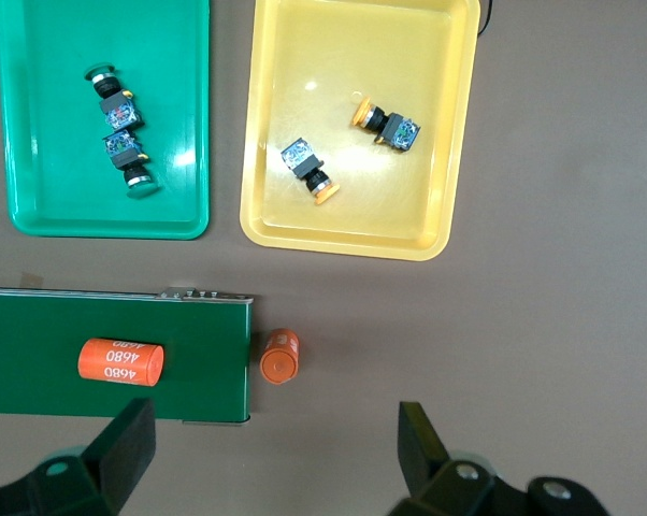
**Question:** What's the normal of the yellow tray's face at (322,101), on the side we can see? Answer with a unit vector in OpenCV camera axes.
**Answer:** (0.04, 0.13, -0.99)

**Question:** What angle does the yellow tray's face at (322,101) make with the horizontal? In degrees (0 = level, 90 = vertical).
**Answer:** 0 deg

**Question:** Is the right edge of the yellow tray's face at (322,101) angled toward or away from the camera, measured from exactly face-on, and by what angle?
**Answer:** away by 2 deg

